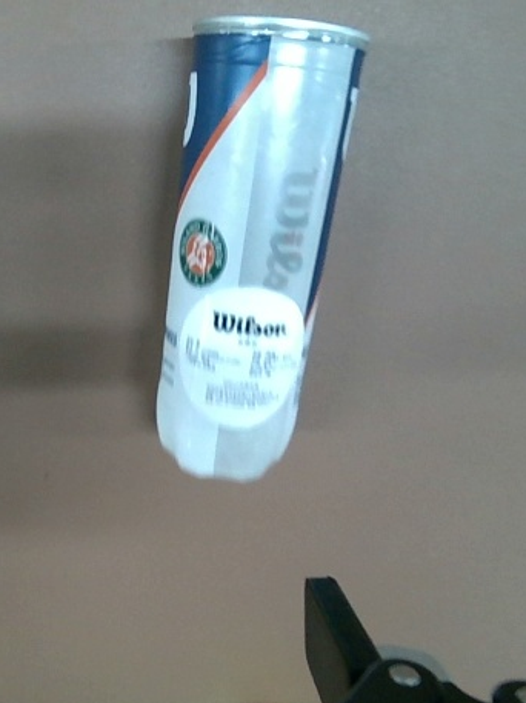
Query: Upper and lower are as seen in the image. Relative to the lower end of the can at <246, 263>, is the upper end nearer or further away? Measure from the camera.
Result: nearer
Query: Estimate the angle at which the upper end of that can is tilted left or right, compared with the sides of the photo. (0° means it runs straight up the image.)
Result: 7 degrees right
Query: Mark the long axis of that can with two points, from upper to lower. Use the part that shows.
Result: <274, 17> and <220, 479>
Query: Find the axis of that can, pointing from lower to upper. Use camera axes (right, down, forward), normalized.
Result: (0.12, -0.94, -0.33)
